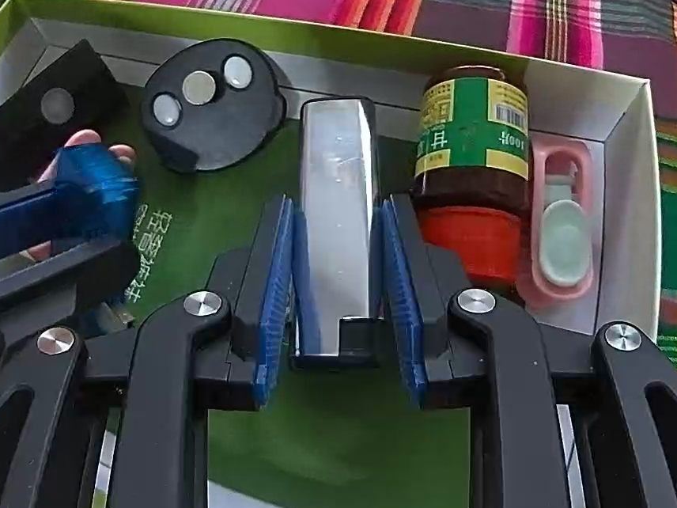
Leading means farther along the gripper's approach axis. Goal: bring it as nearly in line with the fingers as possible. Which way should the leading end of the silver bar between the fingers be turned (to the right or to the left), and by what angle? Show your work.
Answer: Ends: upper (334, 98); lower (338, 362)
Axis, lower to upper (right, down, forward): x=-0.02, y=-0.94, z=0.33
Fingers: x=-0.01, y=-0.57, z=0.82
Result: Turn it 1 degree to the right.
